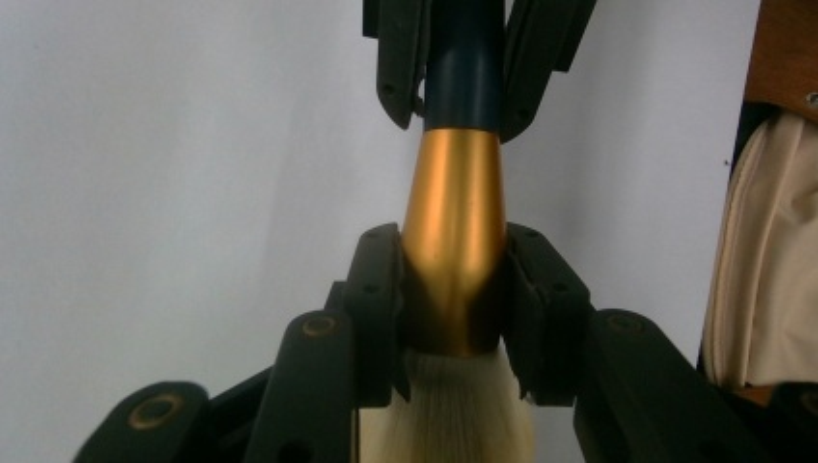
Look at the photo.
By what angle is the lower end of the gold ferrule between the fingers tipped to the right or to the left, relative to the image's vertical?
1° right

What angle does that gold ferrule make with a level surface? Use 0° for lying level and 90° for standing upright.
0°

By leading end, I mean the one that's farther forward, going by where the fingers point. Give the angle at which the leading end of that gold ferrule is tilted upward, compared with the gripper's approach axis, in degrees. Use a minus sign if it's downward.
69

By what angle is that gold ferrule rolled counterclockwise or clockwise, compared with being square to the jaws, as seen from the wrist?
0°

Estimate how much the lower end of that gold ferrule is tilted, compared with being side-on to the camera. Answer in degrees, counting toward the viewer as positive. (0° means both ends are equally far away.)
3

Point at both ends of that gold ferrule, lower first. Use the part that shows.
(454,356) and (451,130)

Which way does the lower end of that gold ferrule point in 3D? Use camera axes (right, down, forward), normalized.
(0.00, 1.00, -0.07)

